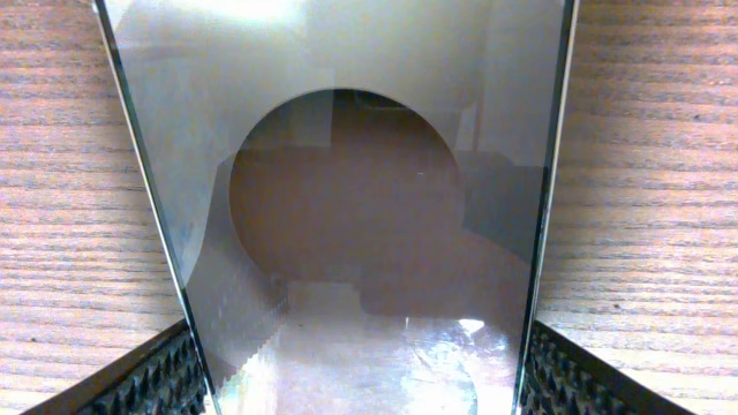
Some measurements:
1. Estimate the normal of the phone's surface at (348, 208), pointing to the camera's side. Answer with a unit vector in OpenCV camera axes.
x=-0.03, y=0.37, z=-0.93
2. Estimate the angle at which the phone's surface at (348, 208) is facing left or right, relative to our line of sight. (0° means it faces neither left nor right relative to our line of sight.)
5° left.
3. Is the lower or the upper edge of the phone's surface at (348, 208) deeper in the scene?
The lower edge.
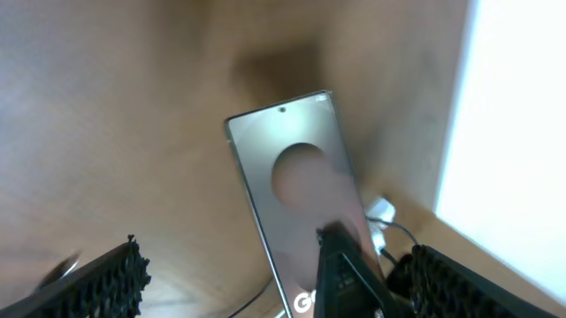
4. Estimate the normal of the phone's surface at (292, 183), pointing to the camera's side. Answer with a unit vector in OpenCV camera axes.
x=0.23, y=0.12, z=-0.97
